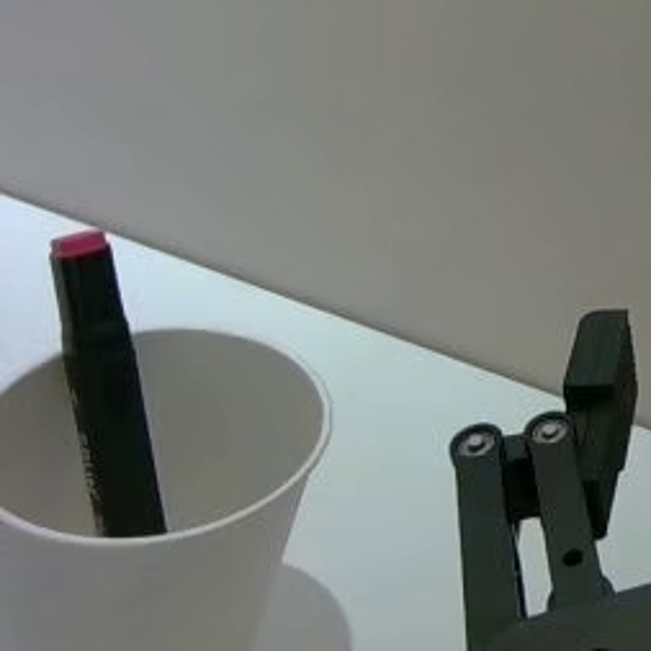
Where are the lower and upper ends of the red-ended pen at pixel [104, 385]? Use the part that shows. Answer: [136, 542] and [73, 234]
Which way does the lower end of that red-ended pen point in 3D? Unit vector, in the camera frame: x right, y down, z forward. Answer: (0.22, 0.94, 0.25)
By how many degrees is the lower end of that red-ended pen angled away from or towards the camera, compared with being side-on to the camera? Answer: 15° away.
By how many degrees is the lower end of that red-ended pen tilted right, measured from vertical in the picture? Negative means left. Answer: 11
